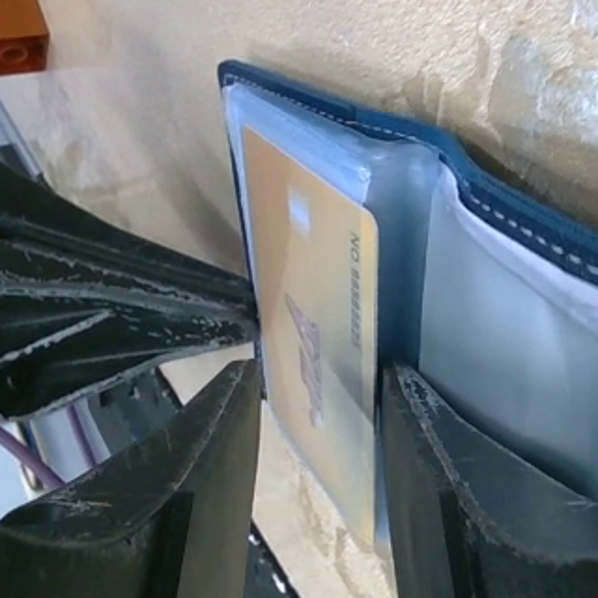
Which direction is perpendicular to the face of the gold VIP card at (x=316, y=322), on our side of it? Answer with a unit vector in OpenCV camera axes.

[-0.86, 0.30, -0.40]

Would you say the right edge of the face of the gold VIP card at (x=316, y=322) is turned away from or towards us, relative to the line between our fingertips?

Towards

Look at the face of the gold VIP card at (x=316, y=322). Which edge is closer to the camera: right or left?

Right

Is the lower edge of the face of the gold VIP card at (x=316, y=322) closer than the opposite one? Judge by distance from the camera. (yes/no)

No

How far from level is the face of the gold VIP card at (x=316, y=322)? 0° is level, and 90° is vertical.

4°

